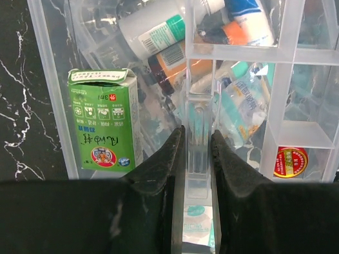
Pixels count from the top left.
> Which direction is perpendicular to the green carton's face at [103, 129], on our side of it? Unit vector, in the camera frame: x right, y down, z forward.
[0.12, 0.36, -0.93]
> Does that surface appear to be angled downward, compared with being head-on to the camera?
Yes
